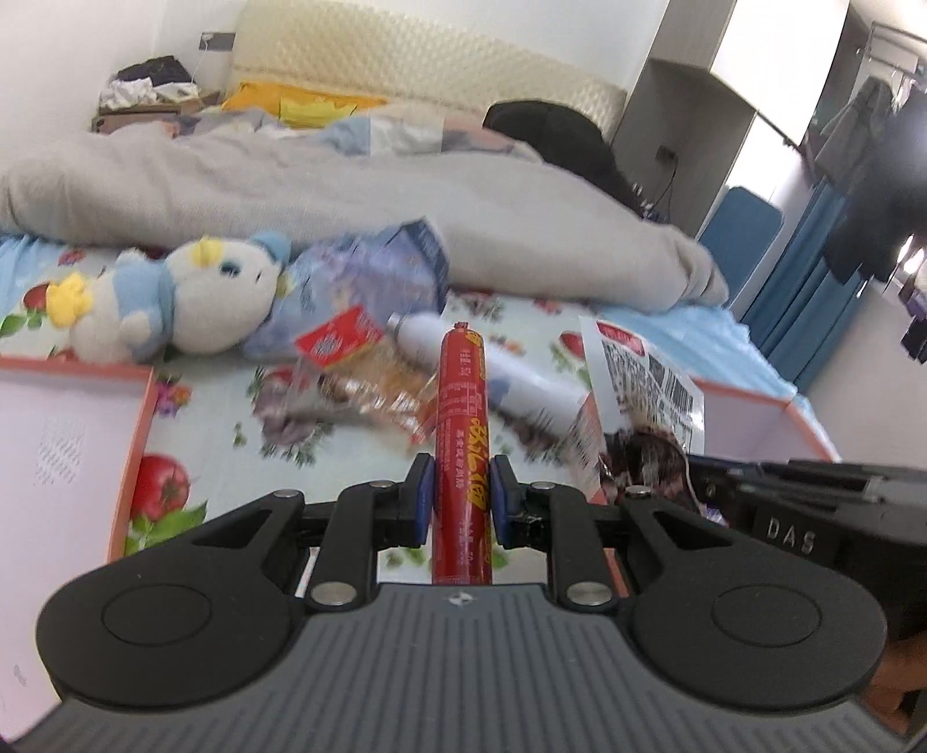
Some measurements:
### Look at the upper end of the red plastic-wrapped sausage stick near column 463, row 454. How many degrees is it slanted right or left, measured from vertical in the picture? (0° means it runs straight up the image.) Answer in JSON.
{"direction": "right", "degrees": 1}

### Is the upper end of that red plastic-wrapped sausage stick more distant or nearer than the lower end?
more distant

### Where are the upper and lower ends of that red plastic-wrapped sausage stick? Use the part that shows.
column 465, row 323 and column 461, row 584

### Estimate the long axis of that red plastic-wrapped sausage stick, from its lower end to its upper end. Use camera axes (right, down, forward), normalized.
[0.01, -0.69, 0.72]

